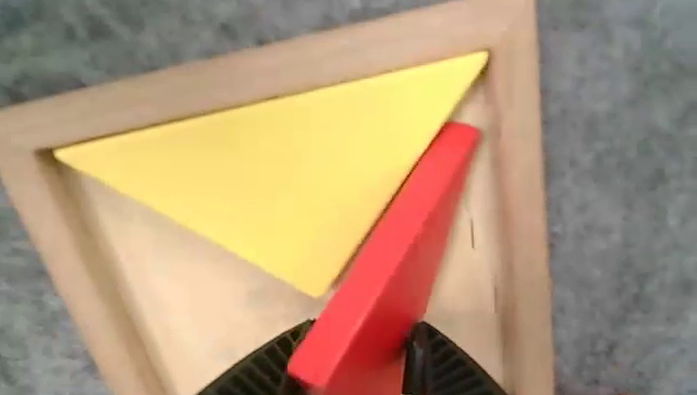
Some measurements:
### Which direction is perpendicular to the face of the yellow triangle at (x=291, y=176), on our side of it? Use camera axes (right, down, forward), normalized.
(0.09, 0.23, -0.97)

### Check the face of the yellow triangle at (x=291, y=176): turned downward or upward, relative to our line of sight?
downward

